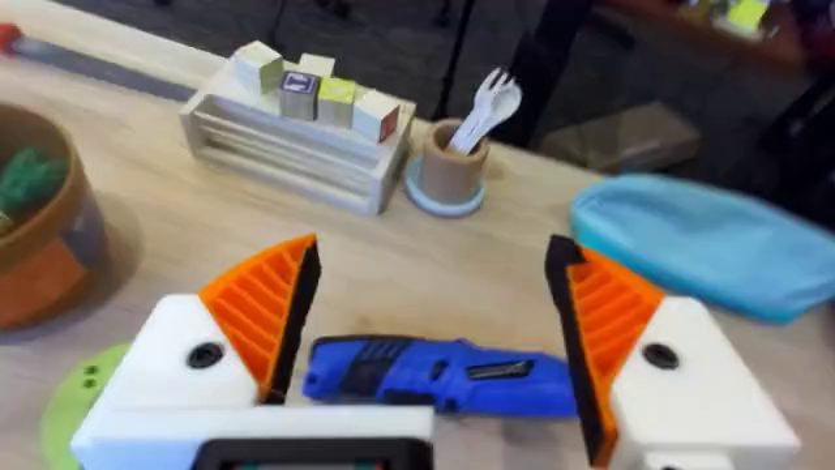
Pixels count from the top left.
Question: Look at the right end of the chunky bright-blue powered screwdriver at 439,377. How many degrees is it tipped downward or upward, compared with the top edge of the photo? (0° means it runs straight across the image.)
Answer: downward by 6°

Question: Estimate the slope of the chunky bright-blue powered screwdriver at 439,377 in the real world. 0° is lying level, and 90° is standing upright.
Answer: 4°

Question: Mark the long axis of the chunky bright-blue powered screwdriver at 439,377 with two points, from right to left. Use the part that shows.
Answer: 576,391 and 307,362

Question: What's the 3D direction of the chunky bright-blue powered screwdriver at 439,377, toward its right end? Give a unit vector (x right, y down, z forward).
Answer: (0.99, 0.12, 0.03)

